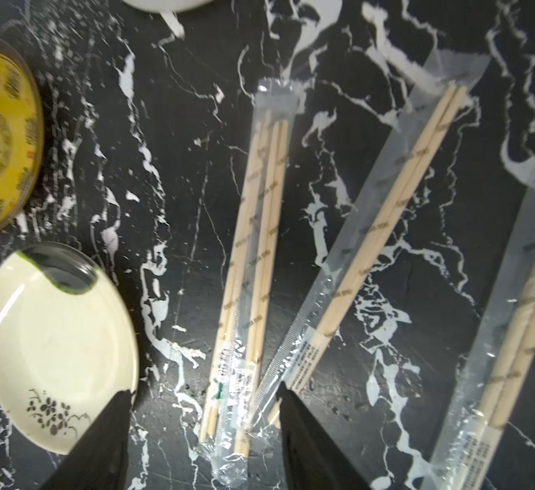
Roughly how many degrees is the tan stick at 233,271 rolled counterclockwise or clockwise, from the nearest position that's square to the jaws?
11° clockwise.
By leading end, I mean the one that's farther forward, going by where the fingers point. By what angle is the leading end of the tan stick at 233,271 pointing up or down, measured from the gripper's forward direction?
70° up.
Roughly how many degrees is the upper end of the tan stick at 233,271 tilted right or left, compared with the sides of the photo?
11° right.
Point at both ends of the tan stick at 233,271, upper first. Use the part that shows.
264,111 and 200,442
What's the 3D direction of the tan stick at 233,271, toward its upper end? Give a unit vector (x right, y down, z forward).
(0.21, -0.98, -0.06)
